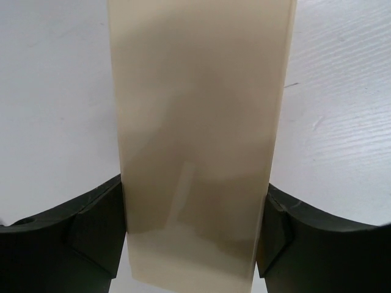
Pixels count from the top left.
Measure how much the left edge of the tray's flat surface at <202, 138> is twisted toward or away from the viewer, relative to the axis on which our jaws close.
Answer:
Away from the viewer by 13°
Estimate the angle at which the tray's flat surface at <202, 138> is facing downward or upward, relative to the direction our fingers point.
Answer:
Upward by 30°
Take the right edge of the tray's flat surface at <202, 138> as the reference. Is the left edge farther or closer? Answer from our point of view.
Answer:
Farther
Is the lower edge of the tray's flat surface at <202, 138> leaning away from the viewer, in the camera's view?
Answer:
Yes
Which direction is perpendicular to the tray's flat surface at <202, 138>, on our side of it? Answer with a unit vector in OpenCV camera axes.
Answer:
x=-0.23, y=0.34, z=-0.91
